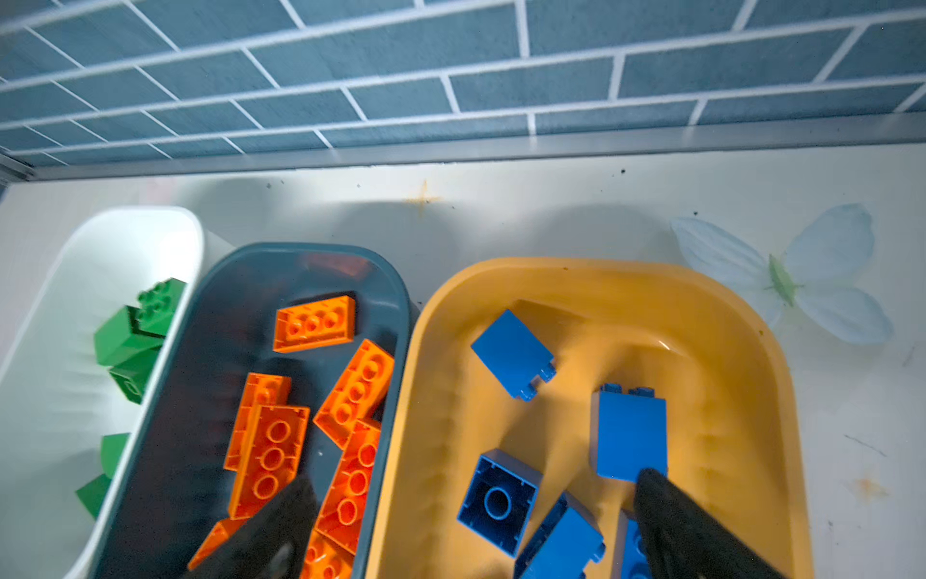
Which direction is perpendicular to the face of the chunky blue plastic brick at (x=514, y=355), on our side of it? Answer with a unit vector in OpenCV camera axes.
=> x=-0.26, y=-0.31, z=-0.91
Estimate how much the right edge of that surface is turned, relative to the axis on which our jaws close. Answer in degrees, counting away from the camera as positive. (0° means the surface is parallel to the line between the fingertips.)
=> -14
